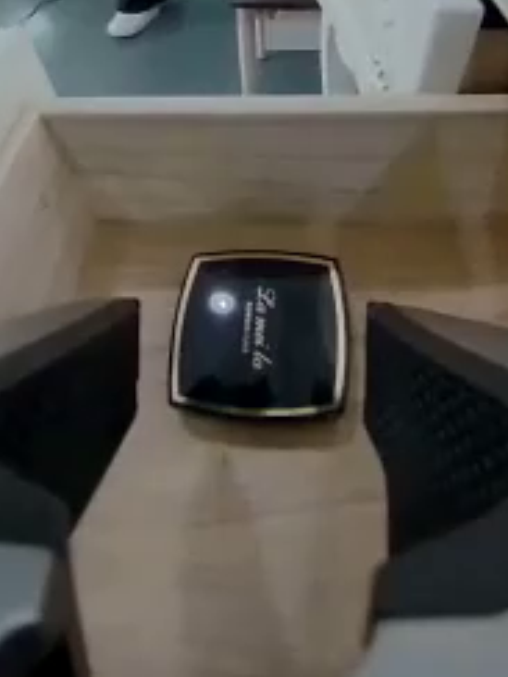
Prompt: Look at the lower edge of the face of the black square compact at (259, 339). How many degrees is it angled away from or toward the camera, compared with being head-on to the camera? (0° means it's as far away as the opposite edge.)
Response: Toward by 8°

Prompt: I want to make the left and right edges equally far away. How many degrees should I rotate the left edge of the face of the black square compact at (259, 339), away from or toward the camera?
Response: Turn it toward the camera by 2°

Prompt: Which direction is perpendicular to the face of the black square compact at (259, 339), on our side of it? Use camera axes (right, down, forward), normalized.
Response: x=-0.04, y=-0.15, z=-0.99

